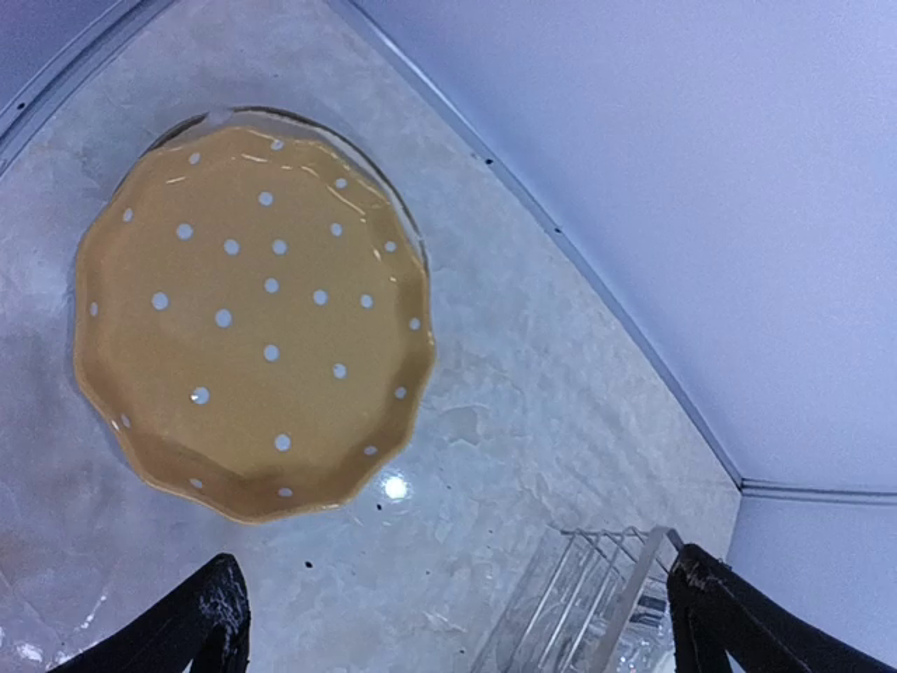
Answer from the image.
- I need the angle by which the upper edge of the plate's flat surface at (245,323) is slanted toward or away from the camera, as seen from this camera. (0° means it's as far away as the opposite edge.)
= Away from the camera by 8°.
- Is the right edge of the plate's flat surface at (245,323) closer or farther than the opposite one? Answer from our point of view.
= Farther.
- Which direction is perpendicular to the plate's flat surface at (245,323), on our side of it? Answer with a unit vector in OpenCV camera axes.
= x=0.68, y=-0.11, z=-0.72
